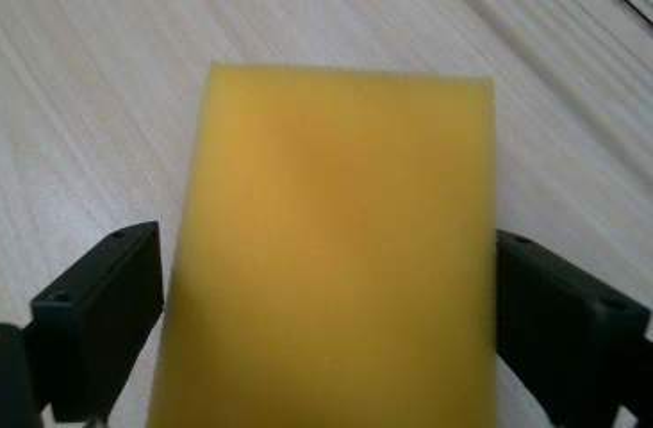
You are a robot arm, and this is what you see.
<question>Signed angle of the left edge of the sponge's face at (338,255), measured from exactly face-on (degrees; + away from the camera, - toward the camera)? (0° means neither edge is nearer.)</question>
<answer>-6</answer>
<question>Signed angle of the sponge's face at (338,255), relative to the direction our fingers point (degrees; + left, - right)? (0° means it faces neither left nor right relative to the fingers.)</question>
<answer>4</answer>
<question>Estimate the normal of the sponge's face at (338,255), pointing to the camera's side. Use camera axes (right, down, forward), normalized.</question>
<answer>x=0.07, y=-0.19, z=-0.98</answer>
